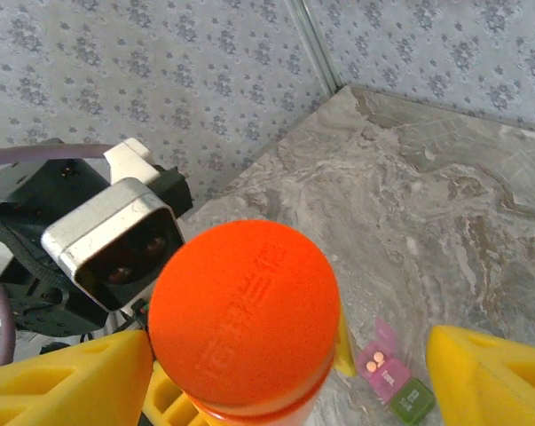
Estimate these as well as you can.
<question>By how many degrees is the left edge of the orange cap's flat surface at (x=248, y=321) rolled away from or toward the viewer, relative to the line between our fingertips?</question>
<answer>2 degrees toward the viewer</answer>
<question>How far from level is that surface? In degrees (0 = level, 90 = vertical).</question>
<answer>28 degrees</answer>
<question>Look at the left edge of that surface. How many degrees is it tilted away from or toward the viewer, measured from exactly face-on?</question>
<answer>4 degrees away from the viewer</answer>
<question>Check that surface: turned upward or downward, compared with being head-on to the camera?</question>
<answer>upward</answer>
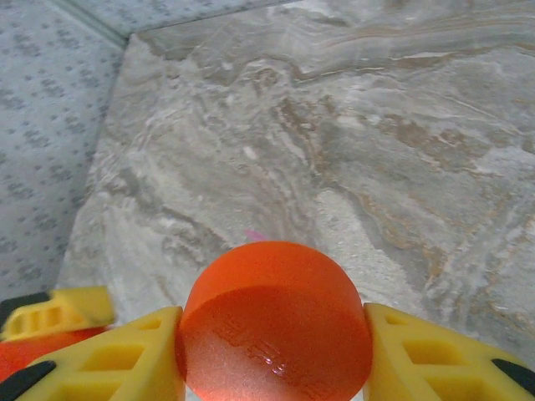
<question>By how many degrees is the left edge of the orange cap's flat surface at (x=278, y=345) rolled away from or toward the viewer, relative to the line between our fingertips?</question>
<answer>2 degrees away from the viewer</answer>
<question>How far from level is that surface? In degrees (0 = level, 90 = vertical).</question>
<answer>43 degrees</answer>
